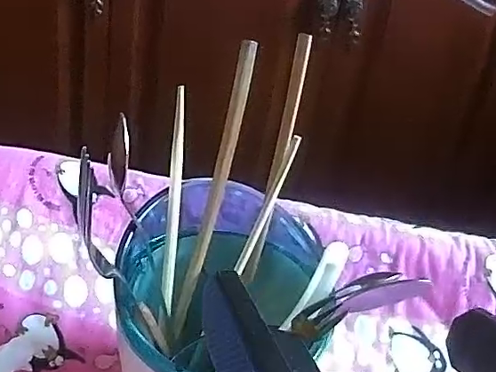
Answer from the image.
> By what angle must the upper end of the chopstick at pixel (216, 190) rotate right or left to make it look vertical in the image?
Turn it 15 degrees left
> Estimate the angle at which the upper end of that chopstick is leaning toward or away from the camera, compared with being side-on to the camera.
7 degrees toward
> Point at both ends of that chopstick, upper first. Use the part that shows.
(251, 40) and (174, 337)
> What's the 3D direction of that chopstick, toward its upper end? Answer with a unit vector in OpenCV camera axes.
x=0.25, y=-0.96, z=-0.09
